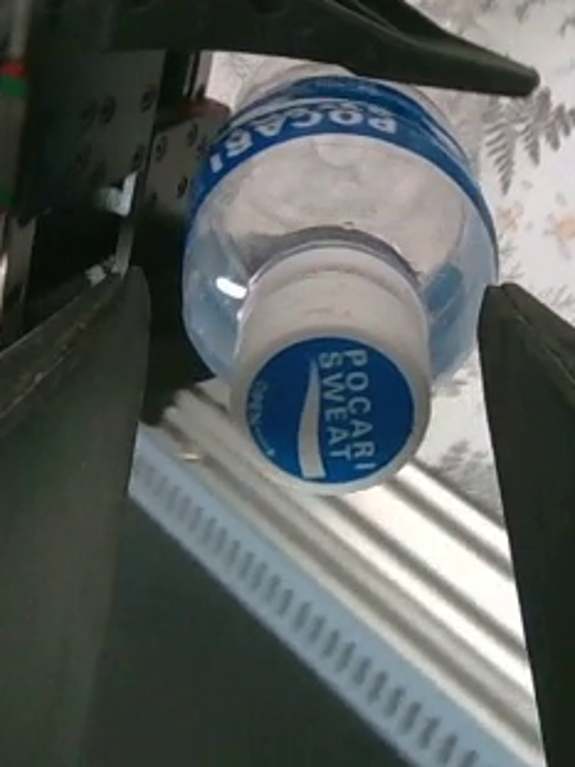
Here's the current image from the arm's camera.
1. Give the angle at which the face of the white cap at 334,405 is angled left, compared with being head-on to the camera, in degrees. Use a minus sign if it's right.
3
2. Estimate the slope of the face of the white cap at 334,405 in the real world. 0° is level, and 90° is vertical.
38 degrees
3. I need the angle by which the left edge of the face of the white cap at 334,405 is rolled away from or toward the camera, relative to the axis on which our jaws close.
away by 3 degrees
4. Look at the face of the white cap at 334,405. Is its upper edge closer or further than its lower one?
closer
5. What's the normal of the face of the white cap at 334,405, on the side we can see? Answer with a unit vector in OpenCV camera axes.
x=-0.09, y=0.45, z=-0.89
